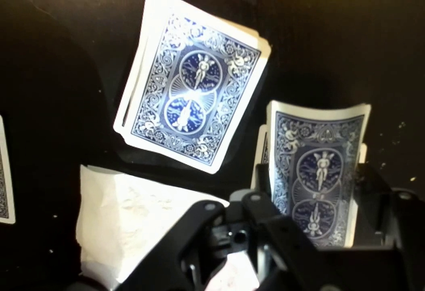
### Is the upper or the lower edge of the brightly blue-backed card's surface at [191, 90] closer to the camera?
The upper edge.

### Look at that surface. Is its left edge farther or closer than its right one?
Farther.

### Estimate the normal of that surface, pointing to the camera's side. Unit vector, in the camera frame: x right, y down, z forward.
[-0.15, 0.39, -0.91]

